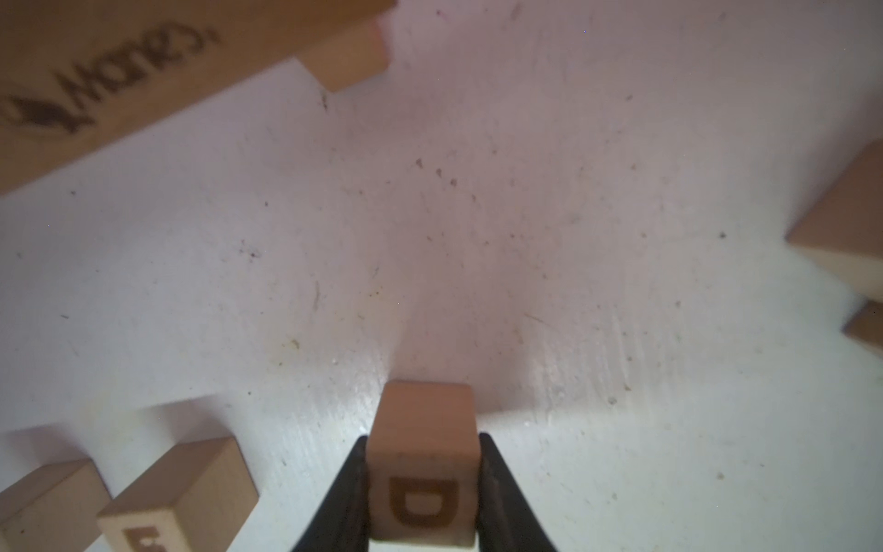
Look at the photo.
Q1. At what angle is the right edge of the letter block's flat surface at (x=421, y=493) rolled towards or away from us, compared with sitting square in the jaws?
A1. Towards us by 1°

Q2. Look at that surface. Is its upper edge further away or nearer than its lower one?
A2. Nearer

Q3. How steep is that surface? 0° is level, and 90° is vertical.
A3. 7°

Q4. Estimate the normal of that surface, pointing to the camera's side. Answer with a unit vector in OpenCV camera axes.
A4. x=0.03, y=0.15, z=-0.99

